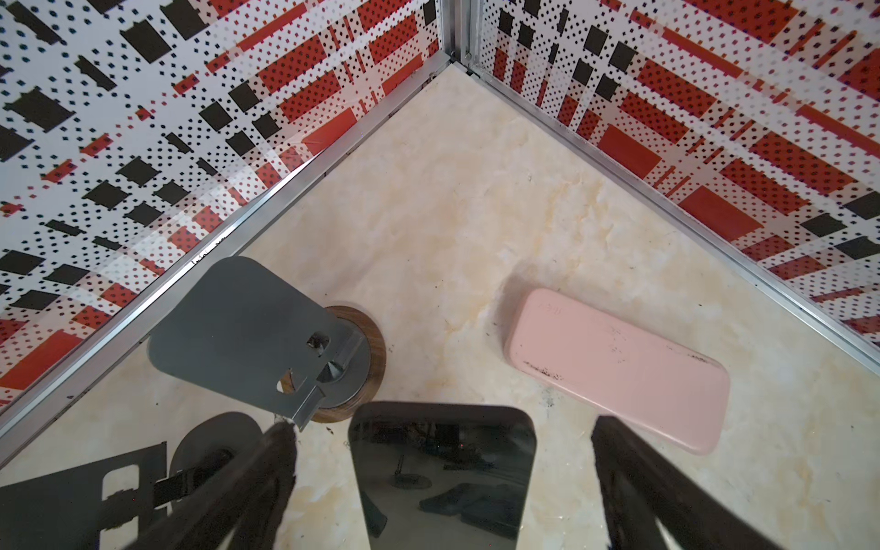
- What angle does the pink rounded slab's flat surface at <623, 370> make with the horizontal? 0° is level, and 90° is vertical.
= 3°
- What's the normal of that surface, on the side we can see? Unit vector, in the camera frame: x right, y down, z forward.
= x=-0.07, y=-0.24, z=-0.97
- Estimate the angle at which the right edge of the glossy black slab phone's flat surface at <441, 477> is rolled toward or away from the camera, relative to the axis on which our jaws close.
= 2° toward
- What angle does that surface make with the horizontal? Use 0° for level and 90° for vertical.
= 45°
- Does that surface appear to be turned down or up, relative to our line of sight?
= Down
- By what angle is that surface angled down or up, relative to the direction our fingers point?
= 1° down
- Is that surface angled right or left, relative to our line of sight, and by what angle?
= 4° left
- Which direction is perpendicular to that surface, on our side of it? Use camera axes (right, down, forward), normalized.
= x=-0.04, y=0.48, z=-0.88
